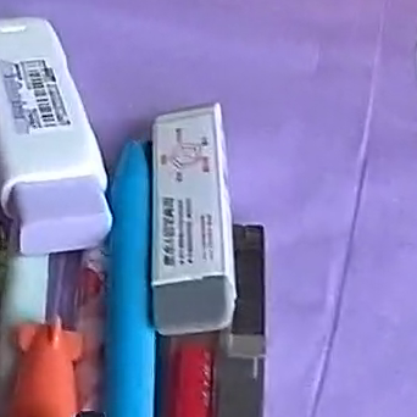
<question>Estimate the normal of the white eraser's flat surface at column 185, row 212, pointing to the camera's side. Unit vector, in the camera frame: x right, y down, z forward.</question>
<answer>[-0.14, -0.59, -0.79]</answer>
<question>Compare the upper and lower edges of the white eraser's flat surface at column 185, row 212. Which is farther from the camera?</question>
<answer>The upper edge</answer>
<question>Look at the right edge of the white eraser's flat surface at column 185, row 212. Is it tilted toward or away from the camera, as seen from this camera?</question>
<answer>Toward the camera</answer>
